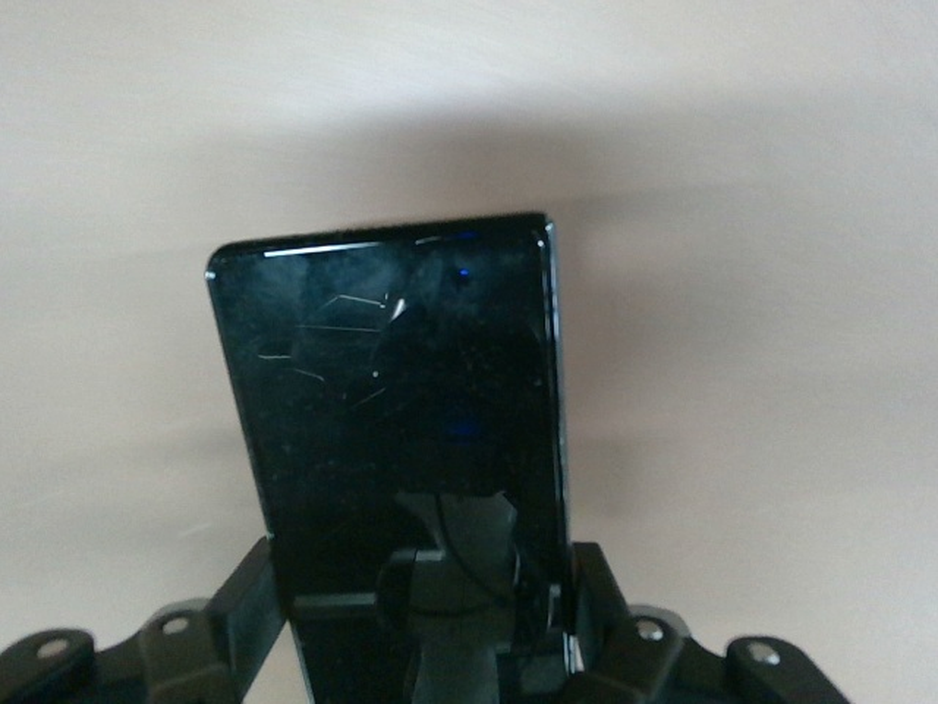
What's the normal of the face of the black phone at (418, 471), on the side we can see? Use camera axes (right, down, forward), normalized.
x=-0.05, y=0.28, z=-0.96
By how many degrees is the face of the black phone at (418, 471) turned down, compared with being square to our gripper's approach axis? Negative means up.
10
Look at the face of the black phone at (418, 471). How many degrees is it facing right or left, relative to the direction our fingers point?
3° left
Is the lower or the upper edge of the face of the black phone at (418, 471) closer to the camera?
the upper edge
